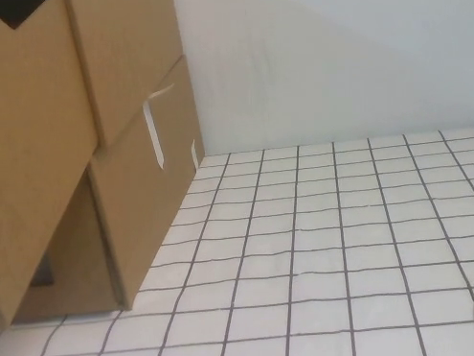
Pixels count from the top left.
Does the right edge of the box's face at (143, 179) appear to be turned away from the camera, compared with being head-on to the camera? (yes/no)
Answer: Yes
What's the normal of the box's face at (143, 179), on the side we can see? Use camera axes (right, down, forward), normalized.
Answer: x=0.98, y=-0.05, z=-0.17
